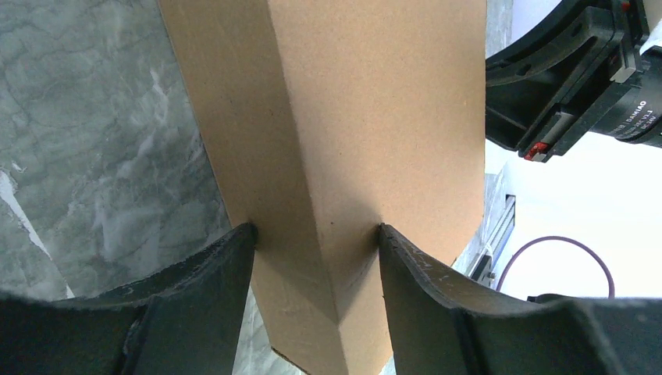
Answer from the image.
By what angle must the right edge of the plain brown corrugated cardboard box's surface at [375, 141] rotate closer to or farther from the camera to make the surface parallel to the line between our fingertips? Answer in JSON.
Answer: {"turn": "closer", "degrees": 49}
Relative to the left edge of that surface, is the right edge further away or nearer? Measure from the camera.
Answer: further away
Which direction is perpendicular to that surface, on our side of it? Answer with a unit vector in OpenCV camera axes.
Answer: [0.75, 0.14, -0.65]
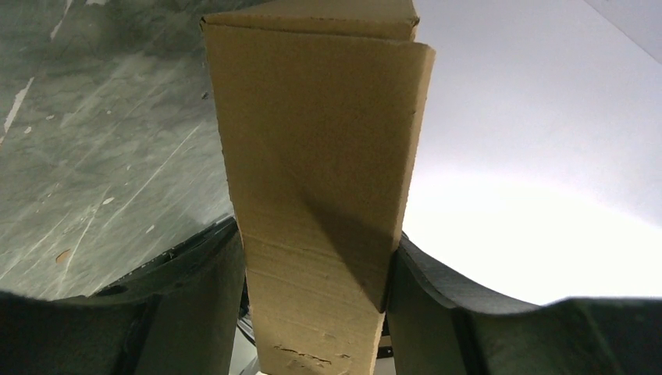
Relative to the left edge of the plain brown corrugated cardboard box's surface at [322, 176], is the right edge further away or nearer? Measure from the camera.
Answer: nearer
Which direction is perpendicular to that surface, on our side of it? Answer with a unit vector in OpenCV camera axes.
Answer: [-0.27, 0.54, -0.80]
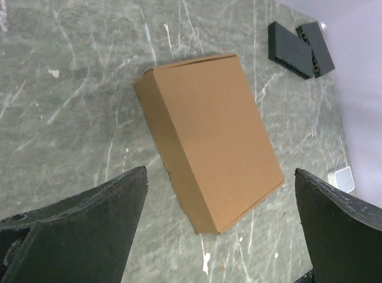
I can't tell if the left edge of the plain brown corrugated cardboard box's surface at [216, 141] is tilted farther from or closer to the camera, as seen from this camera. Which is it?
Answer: closer
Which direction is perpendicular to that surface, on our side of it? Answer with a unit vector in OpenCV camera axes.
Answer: [0.51, -0.18, -0.84]
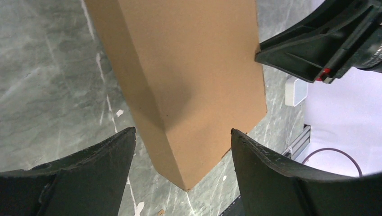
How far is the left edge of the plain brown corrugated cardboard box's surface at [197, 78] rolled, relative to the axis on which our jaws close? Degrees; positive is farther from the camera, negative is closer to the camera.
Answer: -42
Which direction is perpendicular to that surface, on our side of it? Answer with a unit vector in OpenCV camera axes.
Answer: [0.67, 0.15, -0.73]
